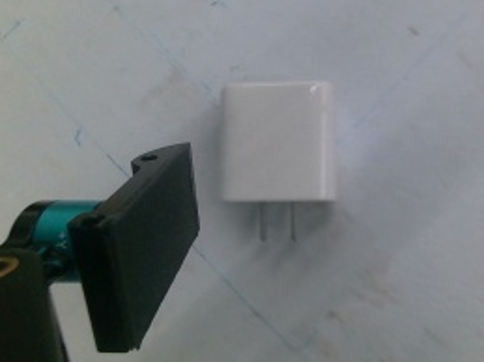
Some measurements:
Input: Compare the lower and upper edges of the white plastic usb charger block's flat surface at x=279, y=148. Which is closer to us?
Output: The lower edge.
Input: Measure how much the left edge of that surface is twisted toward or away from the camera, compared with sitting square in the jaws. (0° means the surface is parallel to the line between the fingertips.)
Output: 2 degrees away from the camera.
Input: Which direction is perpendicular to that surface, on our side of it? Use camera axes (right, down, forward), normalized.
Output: x=-0.20, y=-0.14, z=-0.97
